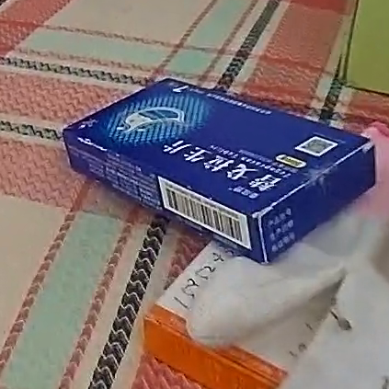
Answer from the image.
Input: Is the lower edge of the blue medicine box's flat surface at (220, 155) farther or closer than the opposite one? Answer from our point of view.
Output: Closer.
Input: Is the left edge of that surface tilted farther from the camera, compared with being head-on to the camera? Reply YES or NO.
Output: YES
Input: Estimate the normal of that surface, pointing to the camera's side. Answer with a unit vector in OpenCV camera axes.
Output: [-0.16, -0.85, -0.51]
